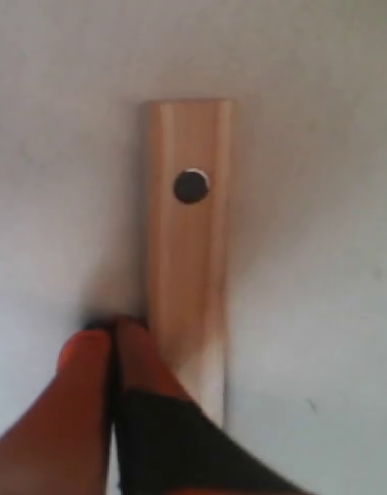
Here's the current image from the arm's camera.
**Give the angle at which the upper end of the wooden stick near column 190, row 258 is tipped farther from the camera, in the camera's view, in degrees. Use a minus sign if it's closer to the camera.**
-24

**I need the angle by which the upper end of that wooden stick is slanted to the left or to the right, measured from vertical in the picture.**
left by 1 degree

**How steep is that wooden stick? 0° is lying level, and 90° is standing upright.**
2 degrees

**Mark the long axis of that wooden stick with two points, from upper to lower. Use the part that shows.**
column 188, row 100 and column 192, row 423

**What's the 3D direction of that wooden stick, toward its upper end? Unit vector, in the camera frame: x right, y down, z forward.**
[-0.01, -0.94, -0.35]

